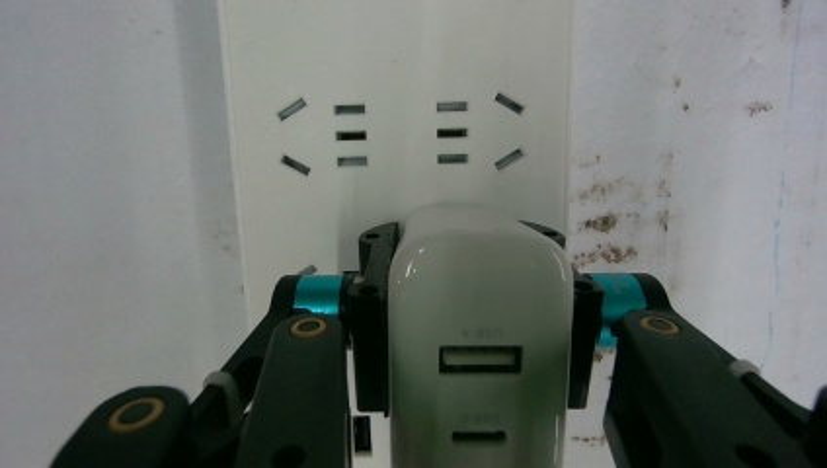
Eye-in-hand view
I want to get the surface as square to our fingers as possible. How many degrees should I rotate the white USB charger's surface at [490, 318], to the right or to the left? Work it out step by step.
Normal (right, down, forward): [-0.03, 0.11, -0.99]
Fingers: [-0.01, -0.31, 0.95]
Result: Turn it right by 2 degrees.
